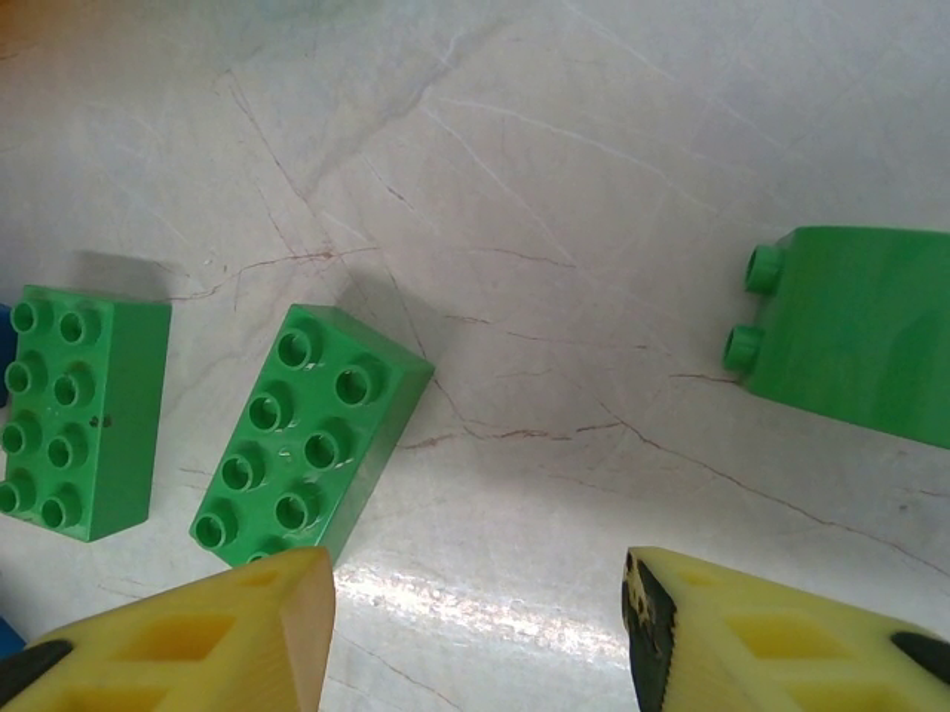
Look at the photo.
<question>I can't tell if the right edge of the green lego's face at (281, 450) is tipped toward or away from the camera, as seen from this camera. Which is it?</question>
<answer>toward the camera</answer>
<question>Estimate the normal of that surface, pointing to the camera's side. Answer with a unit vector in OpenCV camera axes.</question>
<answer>x=-0.26, y=0.05, z=-0.96</answer>
